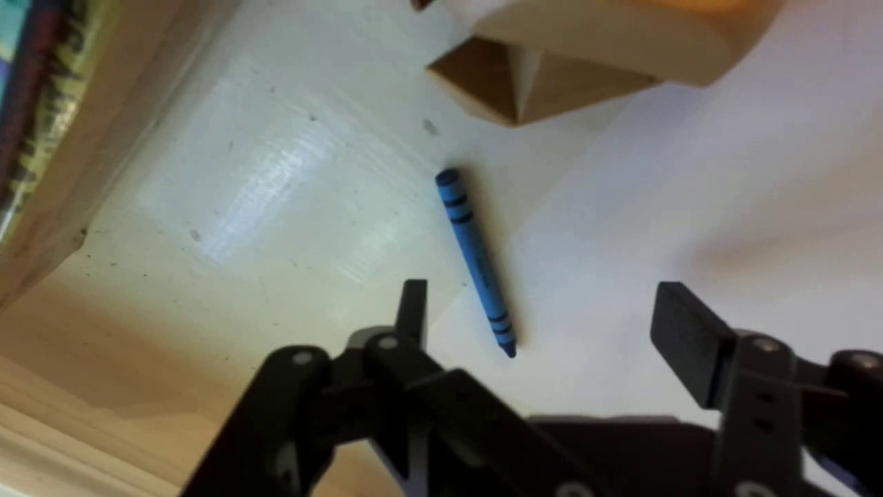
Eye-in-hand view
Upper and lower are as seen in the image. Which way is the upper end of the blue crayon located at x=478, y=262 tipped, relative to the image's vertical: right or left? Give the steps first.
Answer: Ends: upper x=444, y=169; lower x=514, y=357
Result: Left.
